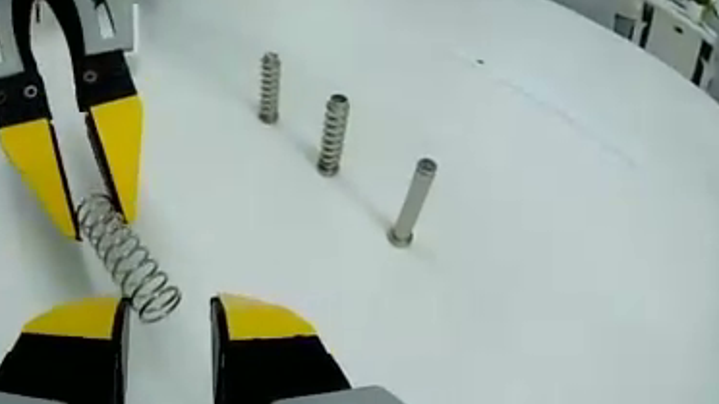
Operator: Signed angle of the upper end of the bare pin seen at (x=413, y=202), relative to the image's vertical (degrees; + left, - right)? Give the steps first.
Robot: Ends: upper (x=429, y=158); lower (x=395, y=246)
Result: -21
